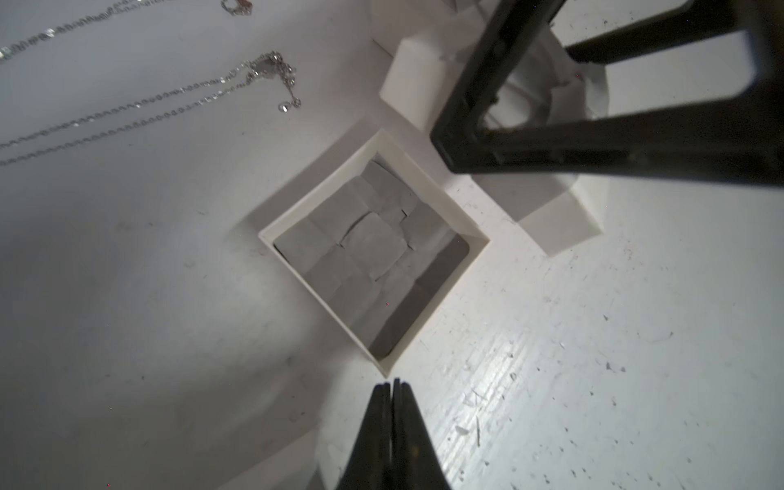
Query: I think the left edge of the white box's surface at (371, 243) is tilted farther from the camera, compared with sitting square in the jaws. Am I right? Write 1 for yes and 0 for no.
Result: 0
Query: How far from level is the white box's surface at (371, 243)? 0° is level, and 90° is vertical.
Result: 1 deg
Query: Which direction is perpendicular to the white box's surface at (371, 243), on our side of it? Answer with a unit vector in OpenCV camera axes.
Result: x=0.19, y=-0.23, z=-0.95
